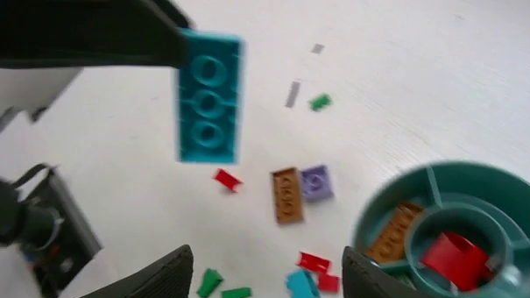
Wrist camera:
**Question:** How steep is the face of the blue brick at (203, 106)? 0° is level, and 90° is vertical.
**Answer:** 59 degrees.

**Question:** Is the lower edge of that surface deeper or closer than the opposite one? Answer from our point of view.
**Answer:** Deeper.

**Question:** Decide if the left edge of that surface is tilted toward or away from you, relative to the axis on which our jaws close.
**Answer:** Toward me.

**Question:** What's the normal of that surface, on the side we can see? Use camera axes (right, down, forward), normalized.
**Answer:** (0.18, 0.37, -0.91)

